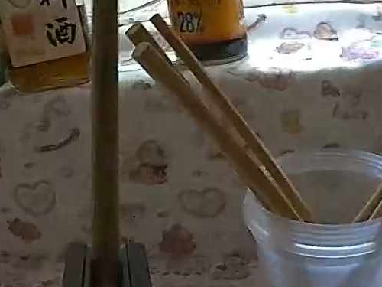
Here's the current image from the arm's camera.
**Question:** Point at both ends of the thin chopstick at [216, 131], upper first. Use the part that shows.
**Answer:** [138, 44] and [291, 221]

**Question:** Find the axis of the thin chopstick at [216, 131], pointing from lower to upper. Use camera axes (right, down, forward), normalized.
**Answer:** x=-0.54, y=-0.57, z=-0.62

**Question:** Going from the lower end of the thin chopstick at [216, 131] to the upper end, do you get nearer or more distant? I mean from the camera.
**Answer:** nearer

